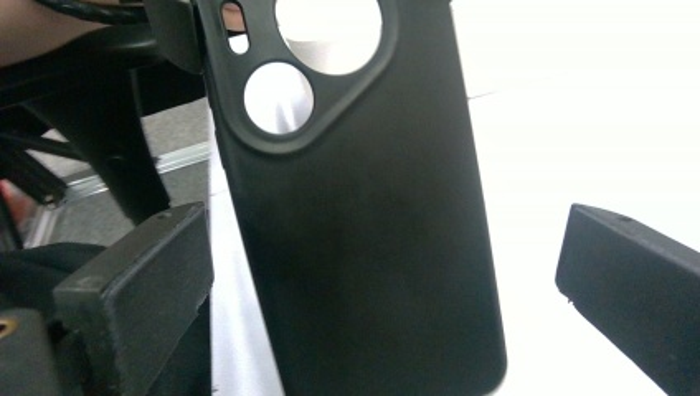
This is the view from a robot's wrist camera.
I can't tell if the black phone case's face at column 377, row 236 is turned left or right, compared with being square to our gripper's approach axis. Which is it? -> right
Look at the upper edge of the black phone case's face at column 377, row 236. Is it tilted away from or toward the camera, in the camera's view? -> toward
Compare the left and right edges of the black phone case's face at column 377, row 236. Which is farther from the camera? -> right
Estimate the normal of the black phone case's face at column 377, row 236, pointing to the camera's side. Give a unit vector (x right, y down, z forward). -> [0.24, 0.16, -0.96]
